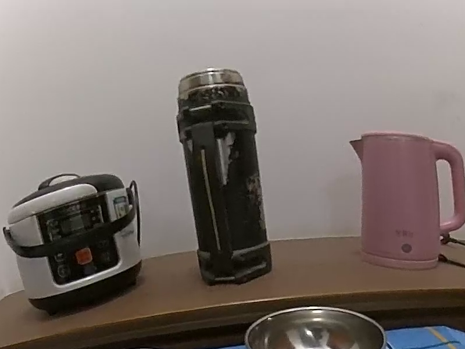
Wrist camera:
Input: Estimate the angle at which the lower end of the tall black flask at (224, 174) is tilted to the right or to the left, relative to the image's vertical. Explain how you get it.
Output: Ends: lower (234, 284); upper (214, 67)
Result: right by 5°
